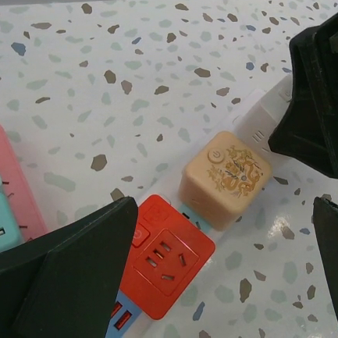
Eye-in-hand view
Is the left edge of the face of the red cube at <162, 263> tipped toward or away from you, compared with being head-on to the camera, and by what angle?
toward by 2°
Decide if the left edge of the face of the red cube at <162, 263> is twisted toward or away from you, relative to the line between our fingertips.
toward
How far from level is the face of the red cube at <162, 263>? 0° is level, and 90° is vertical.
0°
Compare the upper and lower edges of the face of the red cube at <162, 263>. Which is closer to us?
lower
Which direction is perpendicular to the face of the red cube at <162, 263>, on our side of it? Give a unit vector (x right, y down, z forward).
[0.06, -0.42, -0.91]
